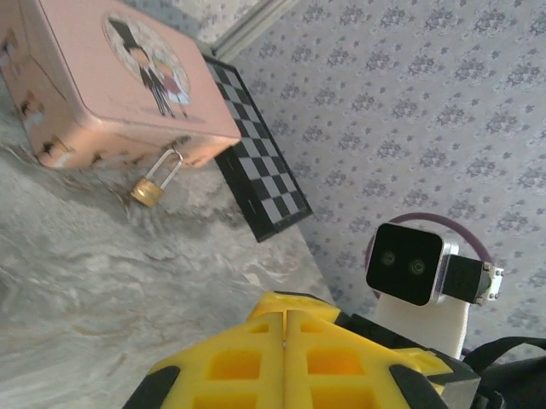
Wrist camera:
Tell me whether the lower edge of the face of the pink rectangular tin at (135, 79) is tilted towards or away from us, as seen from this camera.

towards us

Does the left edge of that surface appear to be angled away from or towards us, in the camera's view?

towards us

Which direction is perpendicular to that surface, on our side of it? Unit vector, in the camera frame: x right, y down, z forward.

x=0.78, y=-0.44, z=-0.44

